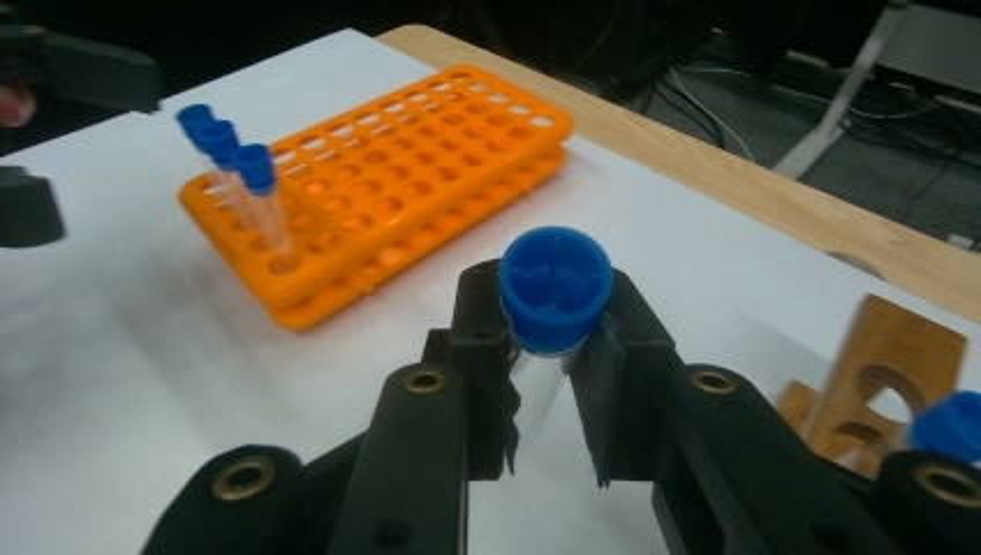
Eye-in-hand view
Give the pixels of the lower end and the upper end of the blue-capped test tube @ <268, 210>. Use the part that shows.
<289, 271> and <247, 145>

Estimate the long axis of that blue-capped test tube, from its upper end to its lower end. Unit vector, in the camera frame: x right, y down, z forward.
(-0.08, 0.65, 0.75)

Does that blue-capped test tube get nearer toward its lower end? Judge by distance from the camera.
No.

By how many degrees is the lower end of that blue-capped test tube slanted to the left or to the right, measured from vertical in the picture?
18° right.

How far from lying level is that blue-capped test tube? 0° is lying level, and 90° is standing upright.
85°.

